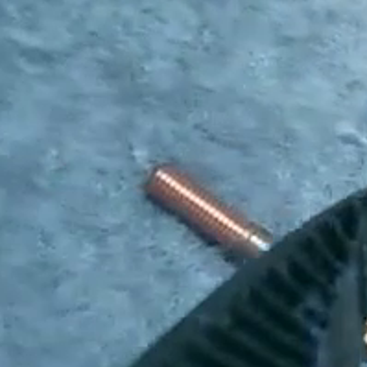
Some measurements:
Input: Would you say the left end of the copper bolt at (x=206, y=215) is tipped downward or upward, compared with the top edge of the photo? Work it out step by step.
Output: Ends: left (x=149, y=175); right (x=262, y=254)
Result: upward
